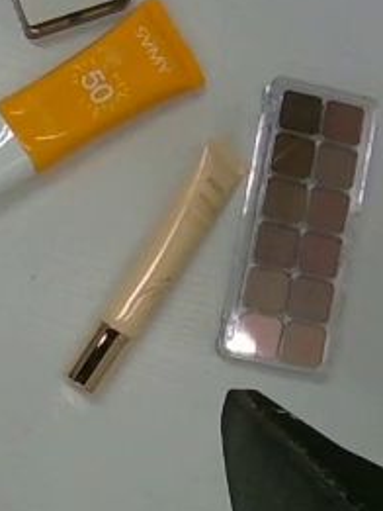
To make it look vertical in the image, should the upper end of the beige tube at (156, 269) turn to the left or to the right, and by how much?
Turn it left by 34°
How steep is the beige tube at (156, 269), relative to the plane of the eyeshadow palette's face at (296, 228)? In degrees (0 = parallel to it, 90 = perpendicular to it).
0°
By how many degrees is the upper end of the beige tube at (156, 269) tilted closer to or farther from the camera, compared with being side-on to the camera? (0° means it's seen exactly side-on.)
Farther by 10°
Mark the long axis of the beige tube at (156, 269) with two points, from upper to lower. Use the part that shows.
(237, 149) and (78, 386)
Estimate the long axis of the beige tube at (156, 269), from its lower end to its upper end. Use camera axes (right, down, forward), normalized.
(0.54, -0.82, 0.21)
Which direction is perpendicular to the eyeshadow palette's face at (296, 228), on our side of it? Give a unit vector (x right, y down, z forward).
(0.23, -0.09, -0.97)
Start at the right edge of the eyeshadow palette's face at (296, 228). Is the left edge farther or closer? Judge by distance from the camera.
Closer
